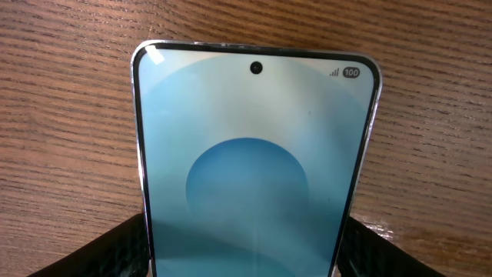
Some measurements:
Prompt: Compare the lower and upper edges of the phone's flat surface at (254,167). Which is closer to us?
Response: upper

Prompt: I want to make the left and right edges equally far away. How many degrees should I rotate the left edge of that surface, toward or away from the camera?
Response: turn it away from the camera by 4 degrees

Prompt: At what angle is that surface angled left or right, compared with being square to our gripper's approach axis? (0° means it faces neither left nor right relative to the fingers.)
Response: right by 2 degrees

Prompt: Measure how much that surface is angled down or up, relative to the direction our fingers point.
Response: up by 8 degrees

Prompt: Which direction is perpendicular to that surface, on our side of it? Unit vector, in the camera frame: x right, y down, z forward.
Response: [0.03, 0.31, -0.95]

